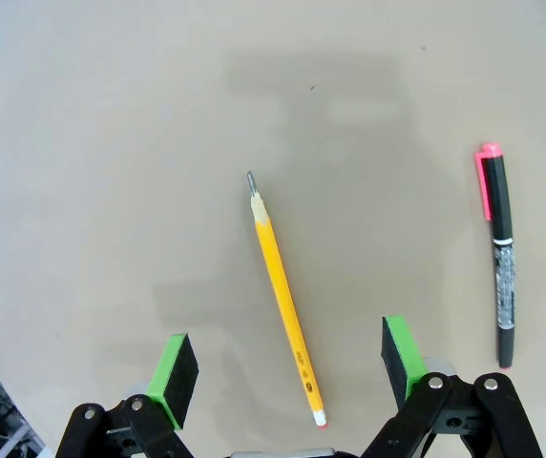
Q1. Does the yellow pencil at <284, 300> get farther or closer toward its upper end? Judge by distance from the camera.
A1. Closer.

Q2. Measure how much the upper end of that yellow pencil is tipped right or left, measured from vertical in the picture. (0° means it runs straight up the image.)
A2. 16° left.

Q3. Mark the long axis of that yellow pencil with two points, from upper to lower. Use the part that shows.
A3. <248, 172> and <322, 428>

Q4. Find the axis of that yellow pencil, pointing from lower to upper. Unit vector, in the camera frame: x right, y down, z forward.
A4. x=-0.26, y=-0.94, z=-0.21

